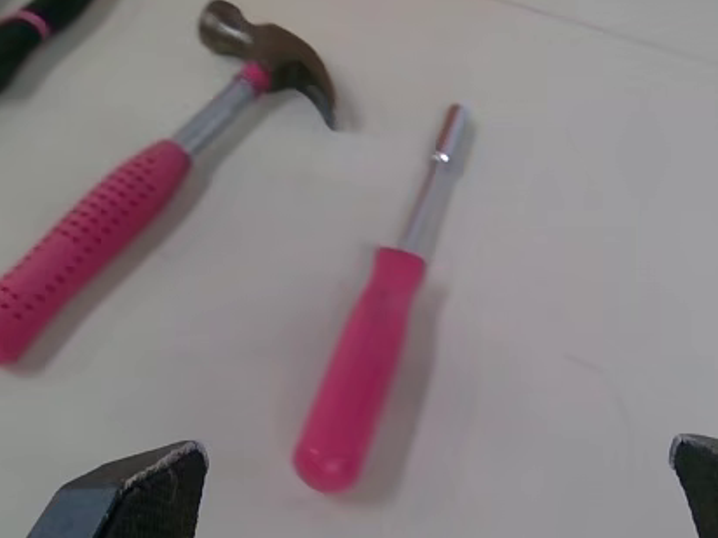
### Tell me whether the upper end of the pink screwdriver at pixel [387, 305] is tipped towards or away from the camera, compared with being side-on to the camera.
away

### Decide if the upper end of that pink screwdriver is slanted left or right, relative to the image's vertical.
right

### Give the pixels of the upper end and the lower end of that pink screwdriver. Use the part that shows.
[469, 108] and [312, 488]

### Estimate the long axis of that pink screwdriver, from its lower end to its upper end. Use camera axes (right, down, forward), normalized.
[0.31, -0.64, 0.70]

